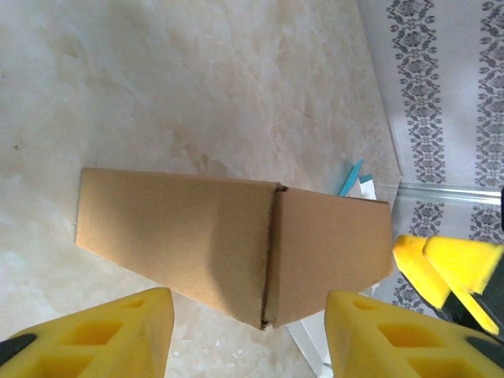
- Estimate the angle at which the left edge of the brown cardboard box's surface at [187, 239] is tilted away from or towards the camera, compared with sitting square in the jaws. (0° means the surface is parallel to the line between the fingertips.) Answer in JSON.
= {"direction": "away", "degrees": 39}
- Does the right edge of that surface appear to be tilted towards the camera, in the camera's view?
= yes
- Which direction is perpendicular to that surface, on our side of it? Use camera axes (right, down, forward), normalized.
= x=-0.62, y=-0.07, z=-0.79
